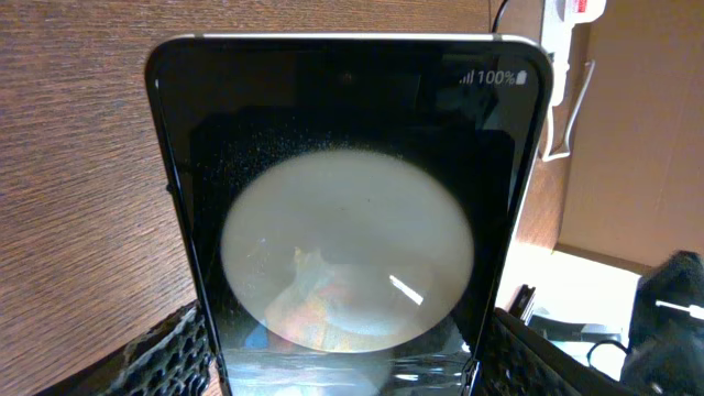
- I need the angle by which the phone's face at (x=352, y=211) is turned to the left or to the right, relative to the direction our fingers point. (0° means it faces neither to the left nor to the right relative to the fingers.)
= 2° left
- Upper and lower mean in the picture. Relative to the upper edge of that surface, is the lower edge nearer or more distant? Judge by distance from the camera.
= more distant
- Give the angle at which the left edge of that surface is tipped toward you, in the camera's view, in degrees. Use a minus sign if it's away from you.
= -2
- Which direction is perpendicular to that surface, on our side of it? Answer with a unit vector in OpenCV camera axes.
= x=-0.03, y=0.40, z=-0.92
